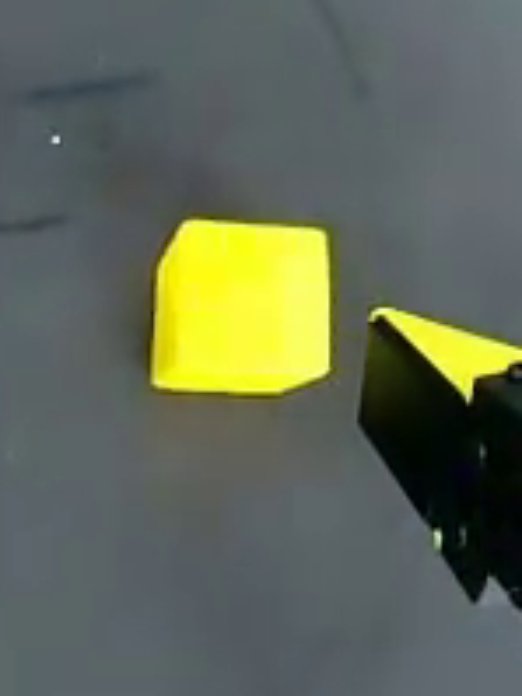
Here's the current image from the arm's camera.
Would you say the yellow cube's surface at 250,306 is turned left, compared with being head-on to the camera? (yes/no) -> no
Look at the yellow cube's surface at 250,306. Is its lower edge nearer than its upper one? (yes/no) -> yes
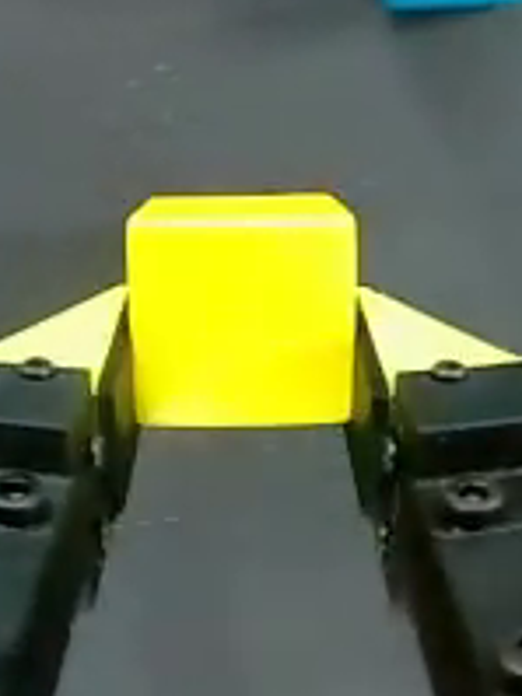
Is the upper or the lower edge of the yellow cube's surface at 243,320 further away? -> lower
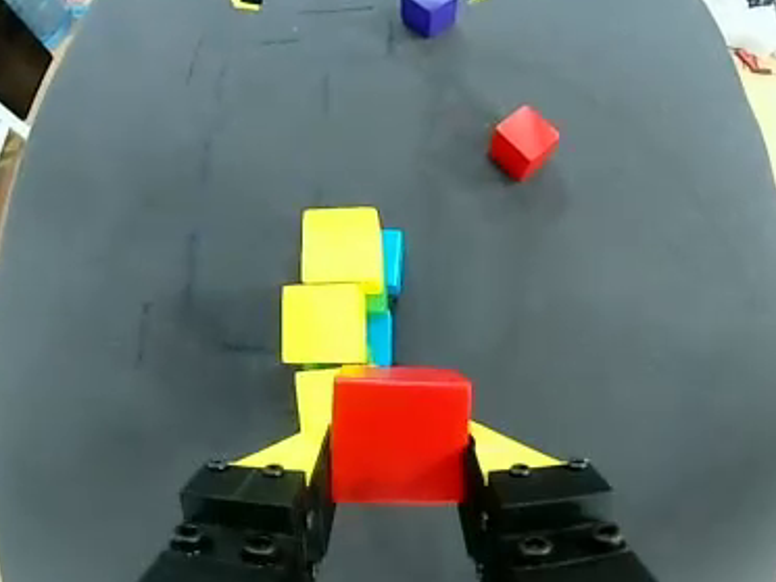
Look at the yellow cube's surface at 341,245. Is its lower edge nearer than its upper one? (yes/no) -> yes
